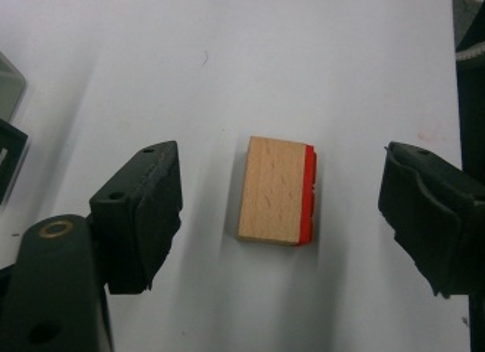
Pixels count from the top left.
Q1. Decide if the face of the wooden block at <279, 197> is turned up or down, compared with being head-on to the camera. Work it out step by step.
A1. Normal (right, down, forward): (0.03, -0.32, -0.95)
Result: Up.

